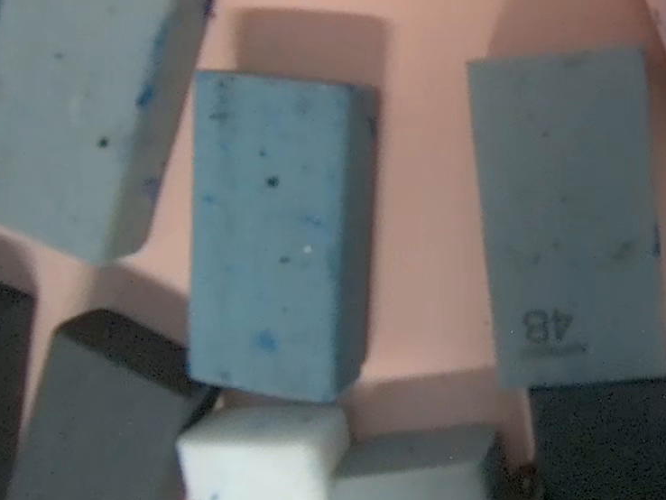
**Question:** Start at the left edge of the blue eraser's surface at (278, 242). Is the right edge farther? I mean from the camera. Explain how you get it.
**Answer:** Normal (right, down, forward): [-0.55, 0.25, -0.79]
Result: No

